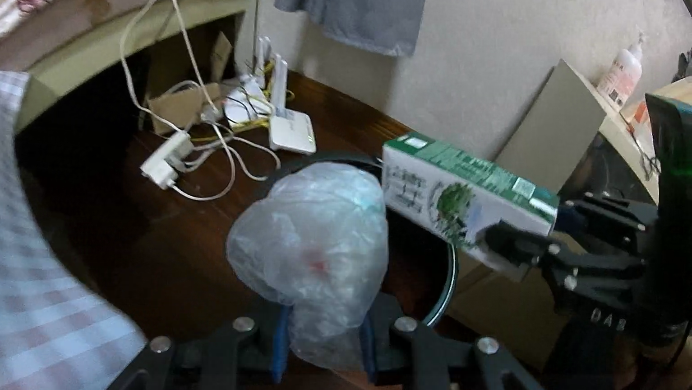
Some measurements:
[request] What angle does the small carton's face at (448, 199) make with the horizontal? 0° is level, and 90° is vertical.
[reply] 76 degrees.
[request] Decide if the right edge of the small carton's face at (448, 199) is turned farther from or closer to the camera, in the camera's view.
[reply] Closer.
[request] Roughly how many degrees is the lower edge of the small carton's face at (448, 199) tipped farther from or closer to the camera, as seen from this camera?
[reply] 16 degrees farther.
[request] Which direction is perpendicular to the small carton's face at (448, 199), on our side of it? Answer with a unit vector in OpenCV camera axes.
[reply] x=-0.68, y=0.24, z=-0.69
